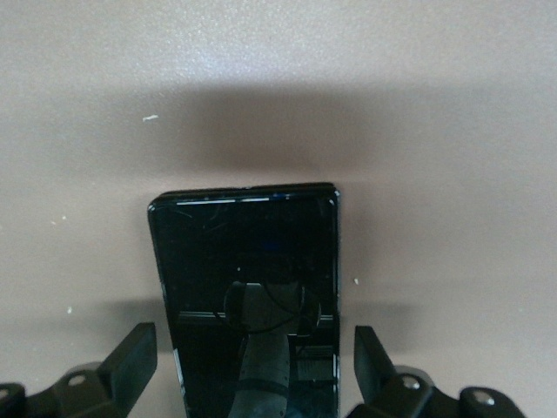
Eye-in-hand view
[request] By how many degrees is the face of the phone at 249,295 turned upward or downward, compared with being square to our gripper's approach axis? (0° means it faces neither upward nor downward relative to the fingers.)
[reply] down by 11 degrees
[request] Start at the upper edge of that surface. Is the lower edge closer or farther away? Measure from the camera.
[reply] farther away
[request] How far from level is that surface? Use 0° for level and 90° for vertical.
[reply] 2 degrees
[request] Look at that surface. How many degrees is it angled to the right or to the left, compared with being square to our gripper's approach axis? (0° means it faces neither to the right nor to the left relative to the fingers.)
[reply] left by 1 degree
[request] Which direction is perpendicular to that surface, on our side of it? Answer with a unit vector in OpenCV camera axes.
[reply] x=-0.01, y=0.31, z=-0.95
